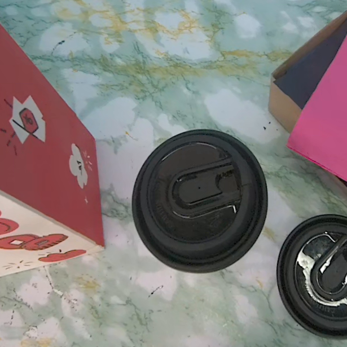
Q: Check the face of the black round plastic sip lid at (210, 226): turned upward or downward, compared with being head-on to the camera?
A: Up
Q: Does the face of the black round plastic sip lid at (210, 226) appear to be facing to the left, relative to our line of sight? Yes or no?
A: Yes
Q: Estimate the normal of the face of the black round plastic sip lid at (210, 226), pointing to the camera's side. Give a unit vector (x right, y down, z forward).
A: (-0.23, -0.32, -0.92)
